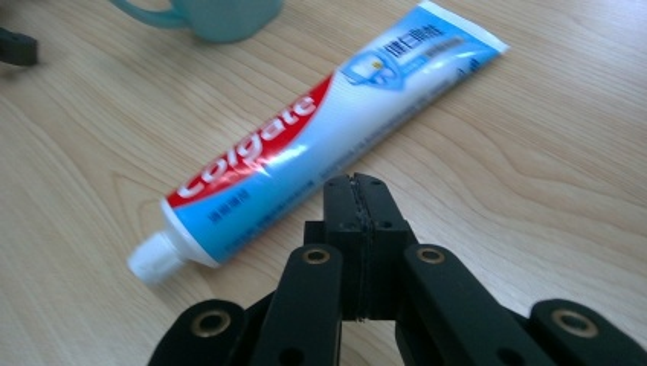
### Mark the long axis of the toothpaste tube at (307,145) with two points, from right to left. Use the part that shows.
(483,9) and (137,276)

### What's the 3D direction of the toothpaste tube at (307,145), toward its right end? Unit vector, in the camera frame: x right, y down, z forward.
x=0.73, y=-0.61, z=0.30

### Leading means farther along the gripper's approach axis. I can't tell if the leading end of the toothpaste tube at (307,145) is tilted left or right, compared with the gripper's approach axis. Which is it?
Right

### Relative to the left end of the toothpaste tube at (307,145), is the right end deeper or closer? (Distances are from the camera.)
Deeper

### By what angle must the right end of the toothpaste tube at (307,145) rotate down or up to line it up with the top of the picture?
Turn it down by 38°

